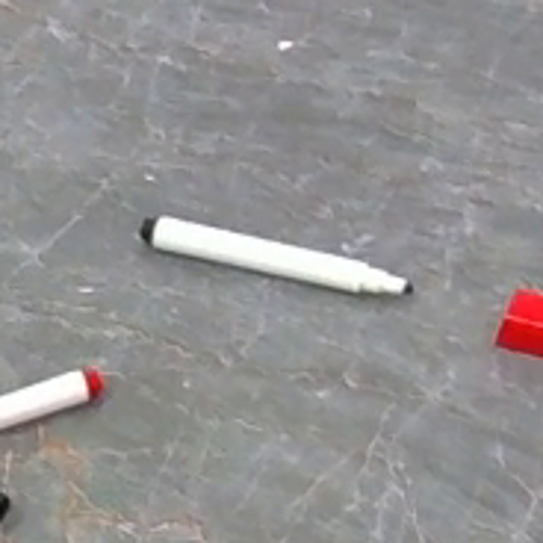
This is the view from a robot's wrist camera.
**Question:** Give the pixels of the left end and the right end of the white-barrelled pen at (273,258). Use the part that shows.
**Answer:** (140,228) and (411,290)

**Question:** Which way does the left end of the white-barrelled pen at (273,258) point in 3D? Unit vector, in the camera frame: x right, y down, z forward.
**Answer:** x=-0.95, y=-0.26, z=0.14

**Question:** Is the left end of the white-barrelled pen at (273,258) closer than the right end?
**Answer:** no

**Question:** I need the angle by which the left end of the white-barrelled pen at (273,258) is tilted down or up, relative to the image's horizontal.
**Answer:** up by 13 degrees

